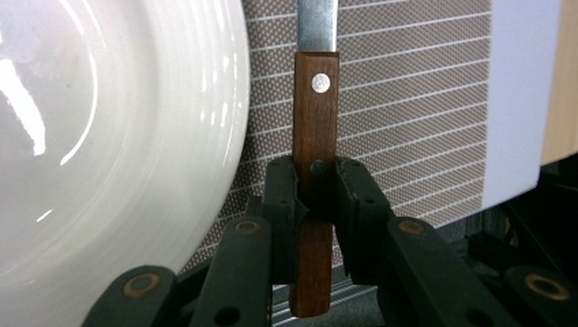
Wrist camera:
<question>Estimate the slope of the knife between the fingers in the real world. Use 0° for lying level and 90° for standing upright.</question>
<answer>5°</answer>
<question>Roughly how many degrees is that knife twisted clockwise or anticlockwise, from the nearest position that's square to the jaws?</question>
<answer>Anticlockwise by 1°</answer>
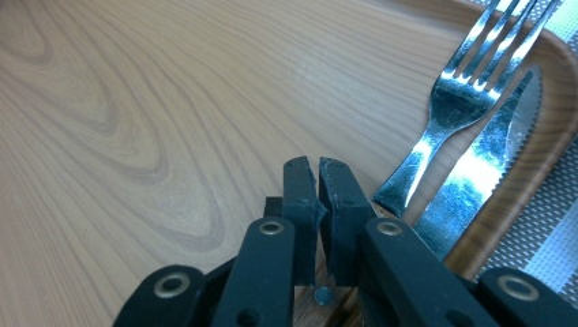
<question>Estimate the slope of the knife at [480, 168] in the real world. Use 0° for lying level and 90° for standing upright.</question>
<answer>1°</answer>
